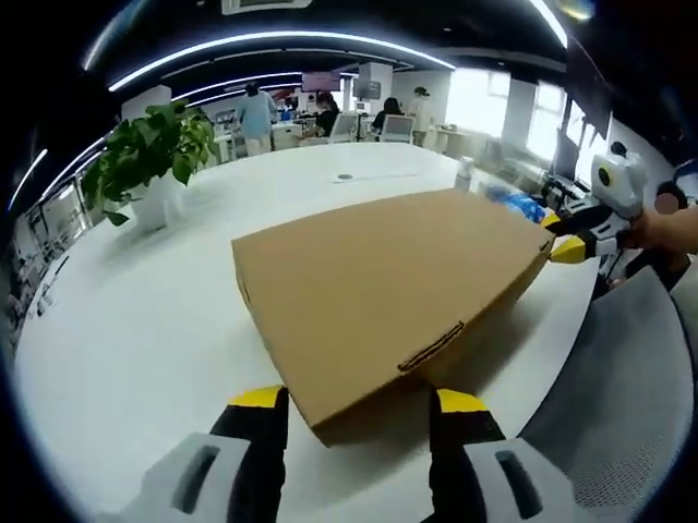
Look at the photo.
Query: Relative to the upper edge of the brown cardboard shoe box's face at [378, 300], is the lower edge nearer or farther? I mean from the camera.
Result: nearer
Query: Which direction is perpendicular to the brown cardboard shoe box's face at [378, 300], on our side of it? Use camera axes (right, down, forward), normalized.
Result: [-0.05, -0.81, -0.58]
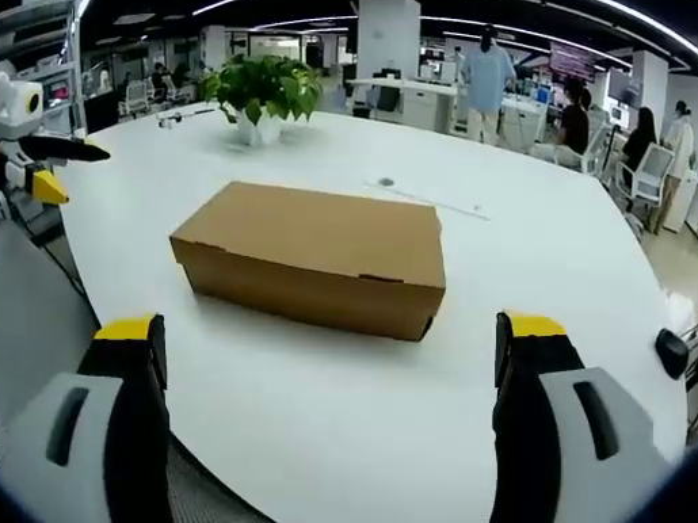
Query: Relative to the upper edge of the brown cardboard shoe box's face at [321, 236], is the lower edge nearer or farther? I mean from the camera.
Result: nearer
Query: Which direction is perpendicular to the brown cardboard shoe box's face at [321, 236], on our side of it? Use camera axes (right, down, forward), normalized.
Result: [0.05, -0.76, -0.65]
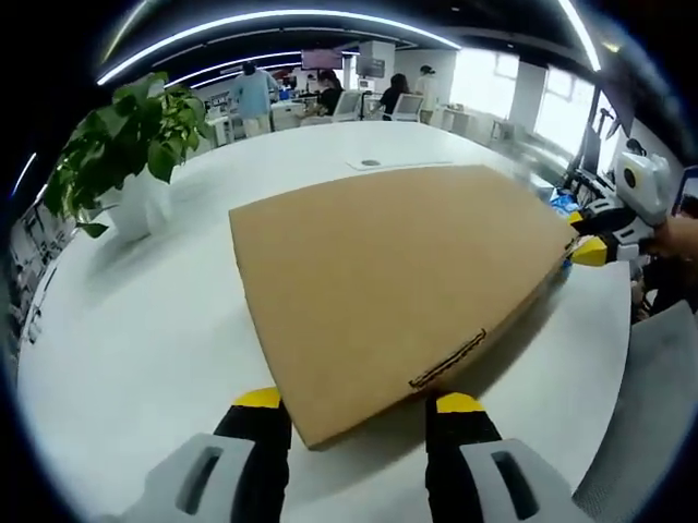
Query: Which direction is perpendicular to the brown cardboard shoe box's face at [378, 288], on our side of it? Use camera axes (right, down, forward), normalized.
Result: [0.02, -0.69, -0.72]
